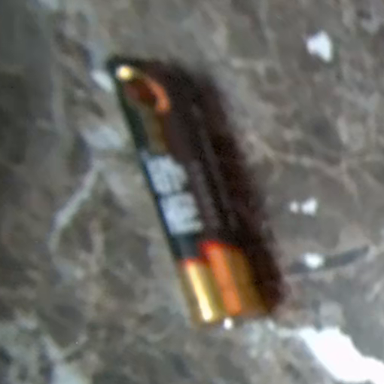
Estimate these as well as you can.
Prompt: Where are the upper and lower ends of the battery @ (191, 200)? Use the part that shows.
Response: (148, 60) and (229, 322)

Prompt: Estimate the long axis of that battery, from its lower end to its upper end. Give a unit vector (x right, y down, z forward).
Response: (-0.14, -0.94, 0.30)

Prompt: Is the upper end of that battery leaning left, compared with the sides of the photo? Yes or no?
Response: Yes.

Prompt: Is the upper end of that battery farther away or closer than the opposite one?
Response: Farther away.

